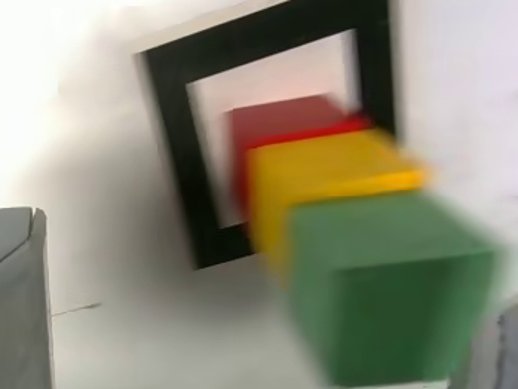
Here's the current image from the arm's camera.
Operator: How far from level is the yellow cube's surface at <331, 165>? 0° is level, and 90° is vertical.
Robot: 90 degrees
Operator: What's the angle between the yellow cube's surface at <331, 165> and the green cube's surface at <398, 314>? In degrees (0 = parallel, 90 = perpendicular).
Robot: 87 degrees
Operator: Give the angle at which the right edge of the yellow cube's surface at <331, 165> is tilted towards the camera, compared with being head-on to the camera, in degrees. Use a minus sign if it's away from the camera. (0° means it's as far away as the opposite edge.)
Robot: 3
